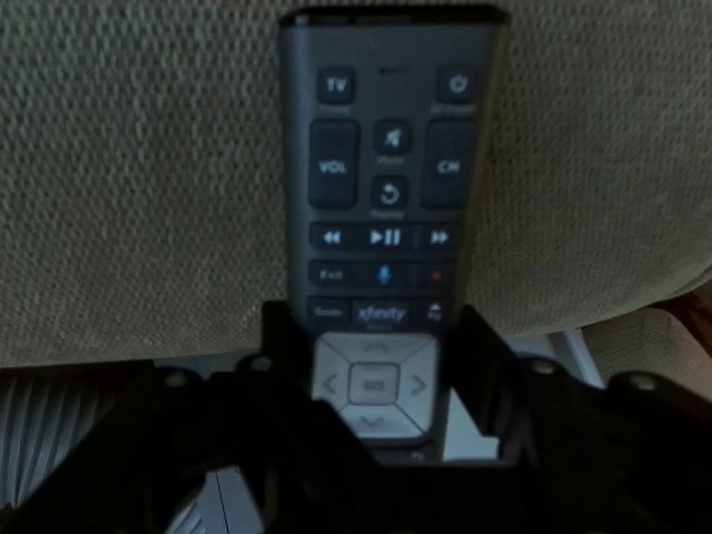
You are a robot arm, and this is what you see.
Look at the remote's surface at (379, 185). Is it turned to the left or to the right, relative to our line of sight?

Right.

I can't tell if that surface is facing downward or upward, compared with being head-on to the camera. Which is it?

Down.

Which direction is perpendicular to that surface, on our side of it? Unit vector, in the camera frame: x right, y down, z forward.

x=0.11, y=0.44, z=-0.89

